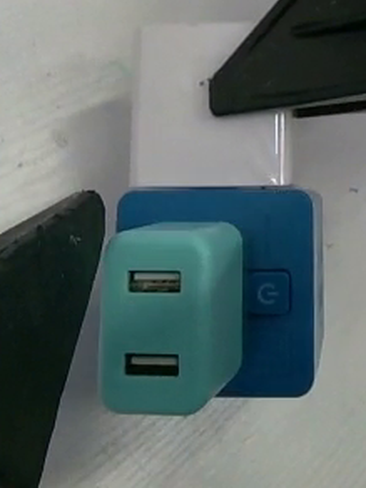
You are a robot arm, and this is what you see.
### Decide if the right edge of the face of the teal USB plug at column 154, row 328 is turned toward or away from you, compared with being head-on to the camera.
Toward me.

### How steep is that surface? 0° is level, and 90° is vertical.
32°.

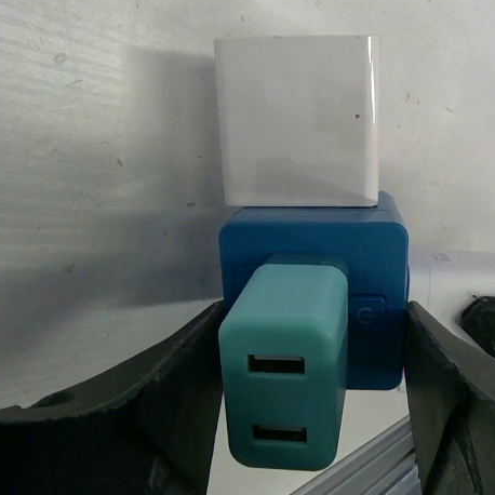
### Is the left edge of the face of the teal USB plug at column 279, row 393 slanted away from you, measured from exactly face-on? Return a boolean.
True

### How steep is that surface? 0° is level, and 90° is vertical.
50°.

